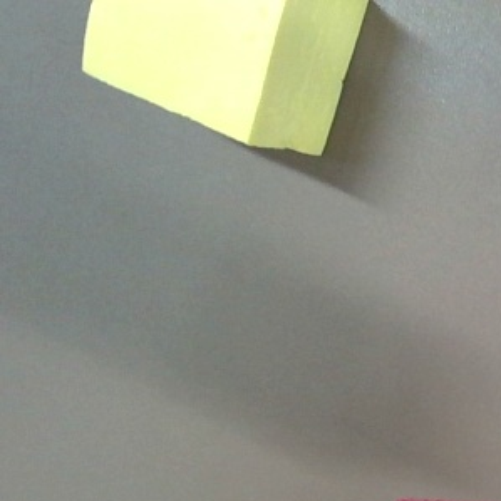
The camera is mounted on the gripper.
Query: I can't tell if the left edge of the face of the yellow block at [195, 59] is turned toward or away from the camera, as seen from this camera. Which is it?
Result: Away
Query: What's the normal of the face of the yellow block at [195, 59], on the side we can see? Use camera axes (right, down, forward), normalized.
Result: [-0.46, 0.07, -0.89]
